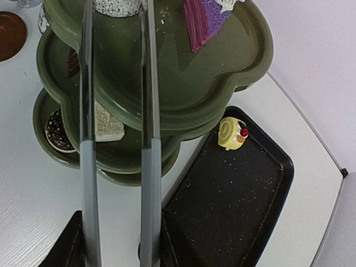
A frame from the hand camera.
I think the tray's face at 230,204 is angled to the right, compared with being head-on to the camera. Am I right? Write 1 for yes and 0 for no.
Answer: 1
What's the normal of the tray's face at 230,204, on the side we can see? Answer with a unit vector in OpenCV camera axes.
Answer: [0.43, -0.22, -0.88]
